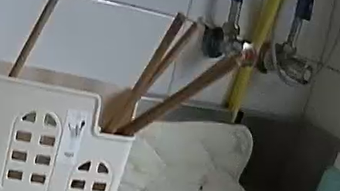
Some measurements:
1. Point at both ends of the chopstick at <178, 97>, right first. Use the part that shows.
<238, 57> and <117, 137>
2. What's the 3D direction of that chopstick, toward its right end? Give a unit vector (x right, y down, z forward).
x=0.79, y=-0.52, z=-0.33
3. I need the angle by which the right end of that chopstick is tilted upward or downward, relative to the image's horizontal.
Up by 33 degrees.
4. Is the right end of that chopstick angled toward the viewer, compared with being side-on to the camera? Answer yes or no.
Yes.
